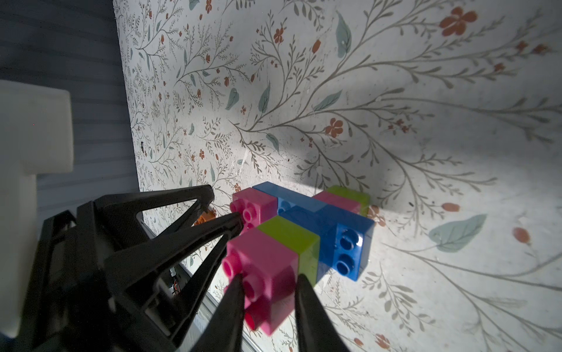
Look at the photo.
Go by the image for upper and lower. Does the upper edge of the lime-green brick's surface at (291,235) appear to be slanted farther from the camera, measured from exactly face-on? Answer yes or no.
yes
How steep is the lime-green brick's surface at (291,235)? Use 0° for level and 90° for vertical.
88°
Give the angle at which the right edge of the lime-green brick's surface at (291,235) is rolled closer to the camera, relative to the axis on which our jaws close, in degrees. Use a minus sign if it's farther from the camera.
-3
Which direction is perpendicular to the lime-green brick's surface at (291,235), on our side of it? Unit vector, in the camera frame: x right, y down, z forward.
x=0.07, y=-0.94, z=-0.32
